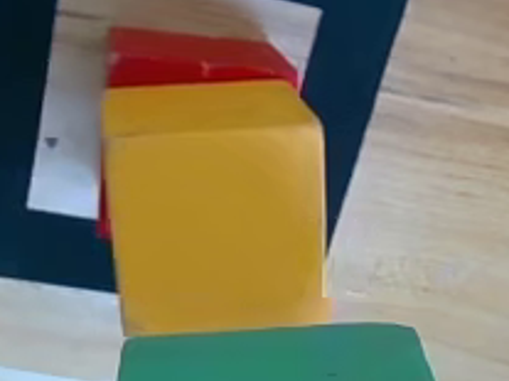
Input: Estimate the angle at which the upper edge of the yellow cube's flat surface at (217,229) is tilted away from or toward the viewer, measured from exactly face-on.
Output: 18 degrees toward
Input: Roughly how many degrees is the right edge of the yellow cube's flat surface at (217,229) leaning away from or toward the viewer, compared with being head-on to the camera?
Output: 7 degrees away
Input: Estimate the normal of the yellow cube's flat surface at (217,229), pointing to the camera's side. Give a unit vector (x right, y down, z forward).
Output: (0.15, 0.27, -0.95)
